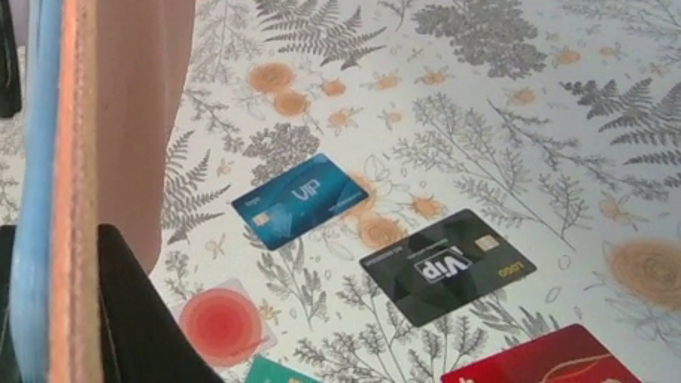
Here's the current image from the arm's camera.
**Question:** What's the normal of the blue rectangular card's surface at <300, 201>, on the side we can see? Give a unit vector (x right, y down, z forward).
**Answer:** x=-0.04, y=-0.64, z=-0.77

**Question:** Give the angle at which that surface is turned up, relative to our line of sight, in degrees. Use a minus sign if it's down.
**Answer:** 39

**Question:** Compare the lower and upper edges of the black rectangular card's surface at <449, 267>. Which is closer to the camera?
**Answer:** the lower edge

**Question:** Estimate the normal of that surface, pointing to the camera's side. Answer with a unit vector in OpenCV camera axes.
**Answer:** x=-0.04, y=-0.64, z=-0.77

